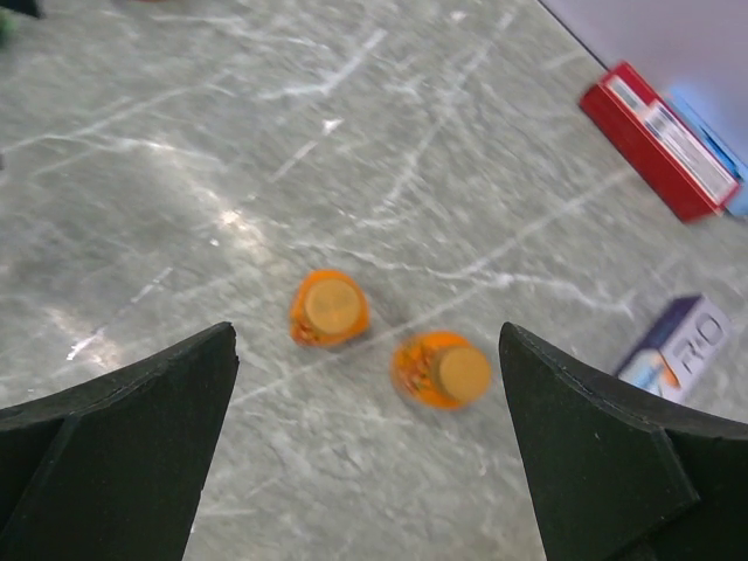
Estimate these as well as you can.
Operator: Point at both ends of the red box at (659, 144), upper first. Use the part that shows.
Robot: (602, 78) and (718, 214)
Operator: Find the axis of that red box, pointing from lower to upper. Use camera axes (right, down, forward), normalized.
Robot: x=-0.66, y=-0.75, z=-0.01
